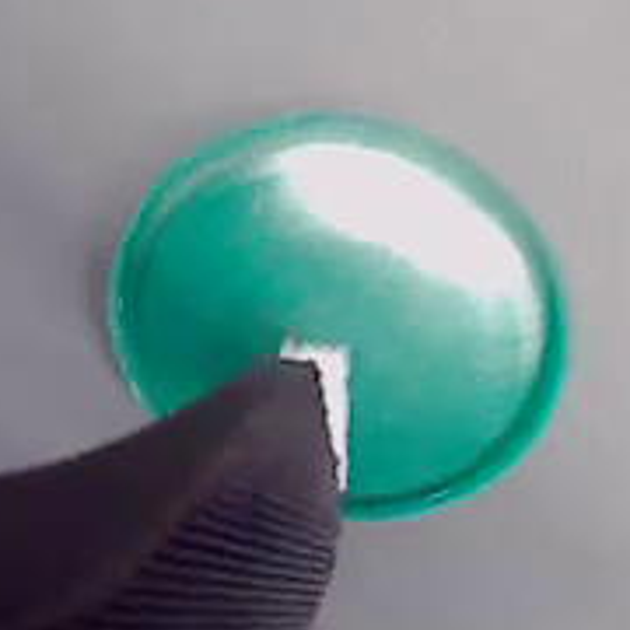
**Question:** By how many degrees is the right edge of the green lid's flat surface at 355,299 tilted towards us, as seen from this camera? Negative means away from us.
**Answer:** -2

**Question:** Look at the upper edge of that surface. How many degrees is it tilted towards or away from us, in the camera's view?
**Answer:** Towards by 15 deg.

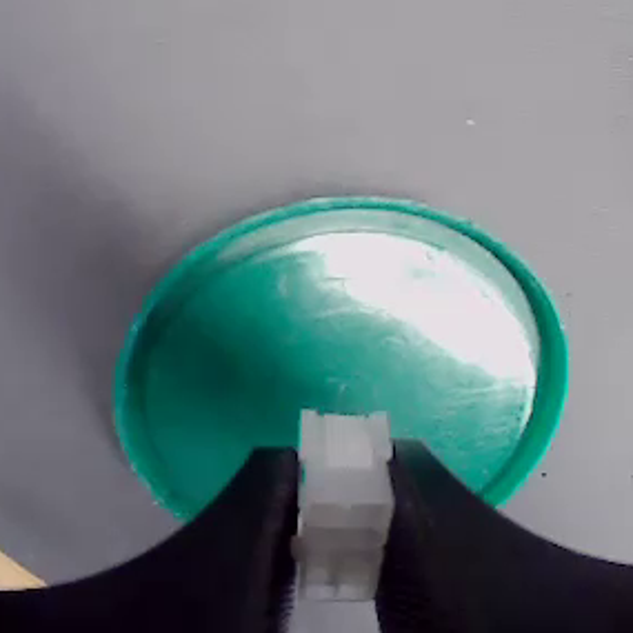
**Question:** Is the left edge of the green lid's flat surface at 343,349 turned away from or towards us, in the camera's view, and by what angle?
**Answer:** Towards by 6 deg.

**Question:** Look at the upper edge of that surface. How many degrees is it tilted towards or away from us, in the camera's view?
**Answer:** Towards by 19 deg.

